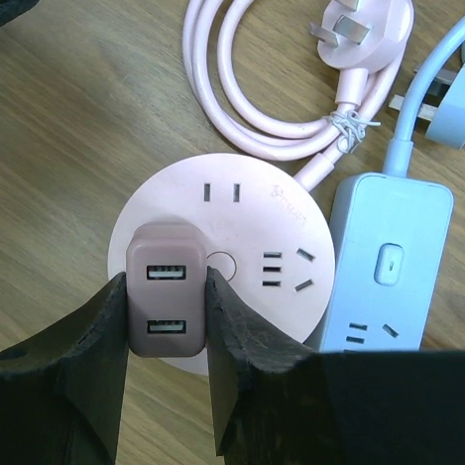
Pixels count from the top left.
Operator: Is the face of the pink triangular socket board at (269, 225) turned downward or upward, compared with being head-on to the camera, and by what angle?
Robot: downward by 8 deg
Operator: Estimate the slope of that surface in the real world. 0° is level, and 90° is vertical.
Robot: 5 deg
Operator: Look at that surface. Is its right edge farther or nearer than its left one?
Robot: farther
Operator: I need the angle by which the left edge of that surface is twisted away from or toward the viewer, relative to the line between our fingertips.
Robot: toward the viewer by 1 deg
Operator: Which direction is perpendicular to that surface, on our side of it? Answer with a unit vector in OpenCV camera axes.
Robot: [0.15, 0.15, -0.98]
